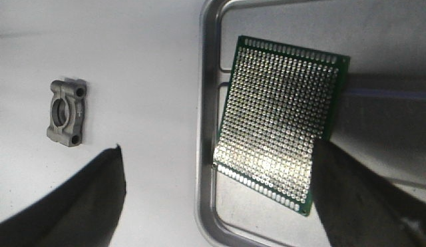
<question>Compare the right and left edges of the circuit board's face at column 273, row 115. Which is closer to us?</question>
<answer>Right.</answer>
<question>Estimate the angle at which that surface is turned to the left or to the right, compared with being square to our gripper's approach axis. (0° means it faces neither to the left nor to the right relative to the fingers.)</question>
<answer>38° left.</answer>
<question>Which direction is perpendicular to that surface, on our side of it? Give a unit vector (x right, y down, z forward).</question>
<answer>x=-0.59, y=0.11, z=-0.80</answer>
